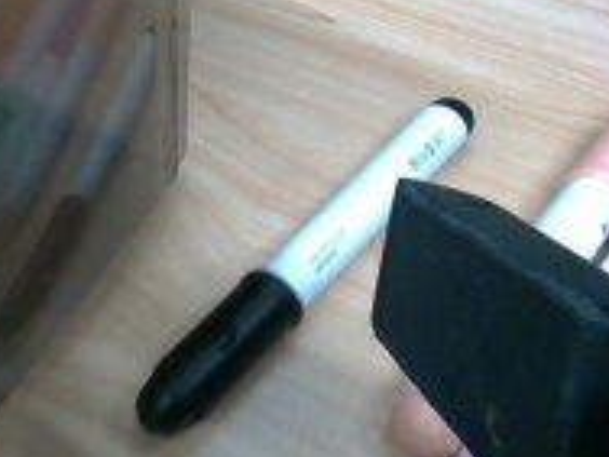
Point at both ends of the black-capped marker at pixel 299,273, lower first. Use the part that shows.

148,430 and 462,102

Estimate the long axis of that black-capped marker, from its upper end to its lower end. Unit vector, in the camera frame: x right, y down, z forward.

x=-0.55, y=0.58, z=-0.60

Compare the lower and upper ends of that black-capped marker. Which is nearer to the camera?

Lower

